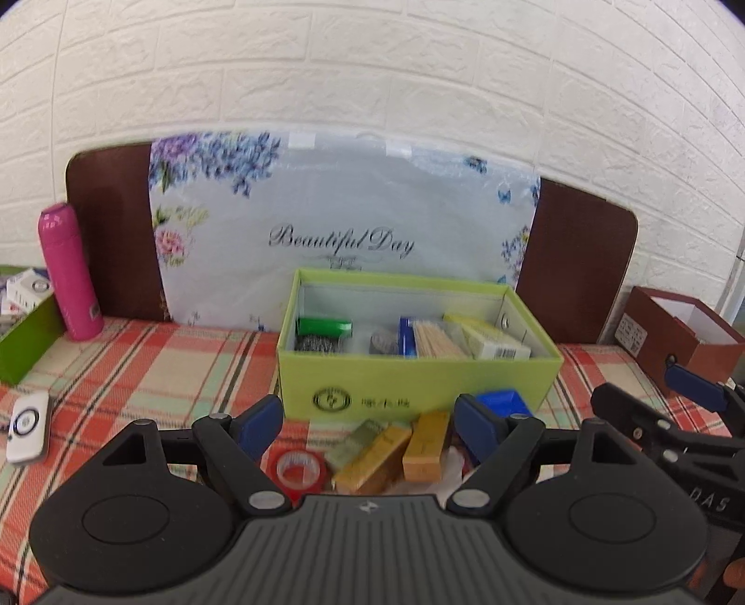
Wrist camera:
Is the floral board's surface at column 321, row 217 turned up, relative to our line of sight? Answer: No.
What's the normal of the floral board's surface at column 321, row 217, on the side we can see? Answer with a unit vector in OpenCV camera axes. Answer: x=0.08, y=0.48, z=-0.87
